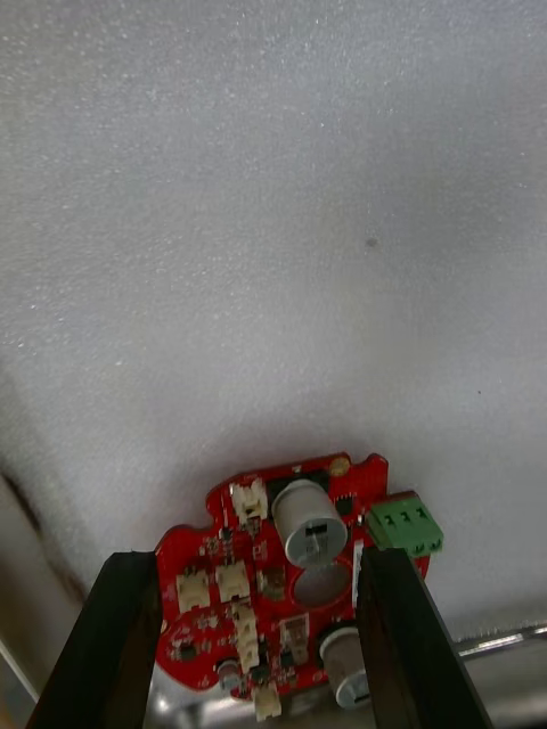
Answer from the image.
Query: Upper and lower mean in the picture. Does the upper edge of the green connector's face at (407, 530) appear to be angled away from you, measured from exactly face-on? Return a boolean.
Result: True
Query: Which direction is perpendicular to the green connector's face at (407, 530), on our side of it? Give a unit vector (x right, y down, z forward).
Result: [0.02, -0.69, -0.72]
